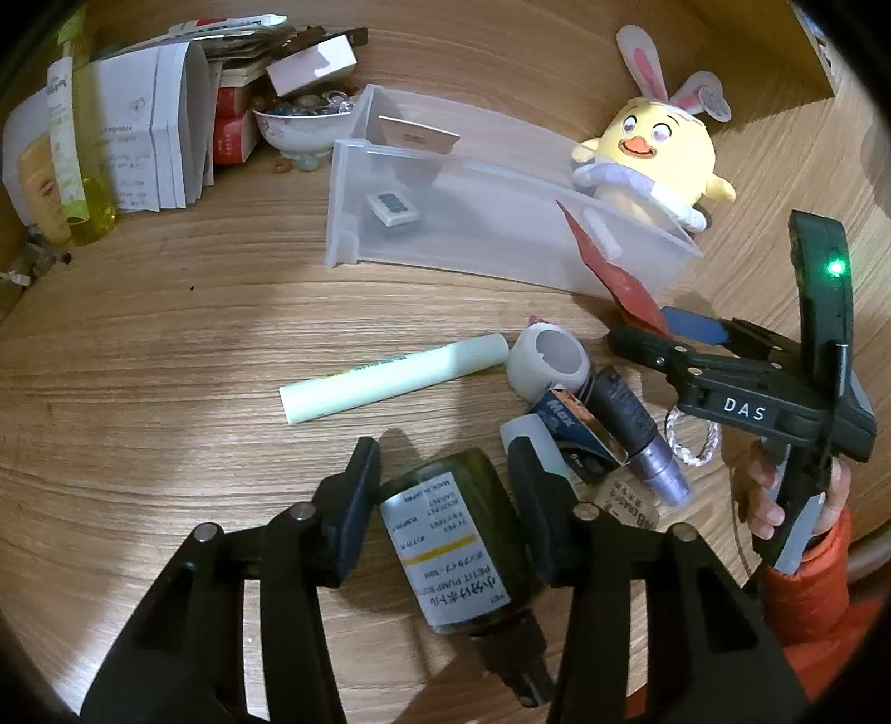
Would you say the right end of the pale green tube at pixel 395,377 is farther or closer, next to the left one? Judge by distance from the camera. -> Farther.
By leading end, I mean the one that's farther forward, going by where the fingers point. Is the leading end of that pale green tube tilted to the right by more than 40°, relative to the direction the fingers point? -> Yep.
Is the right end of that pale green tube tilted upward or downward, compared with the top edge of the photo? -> Upward.
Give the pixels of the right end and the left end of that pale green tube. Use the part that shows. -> 508,344 and 283,410
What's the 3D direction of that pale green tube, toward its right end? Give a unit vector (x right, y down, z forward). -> x=0.85, y=-0.25, z=0.46
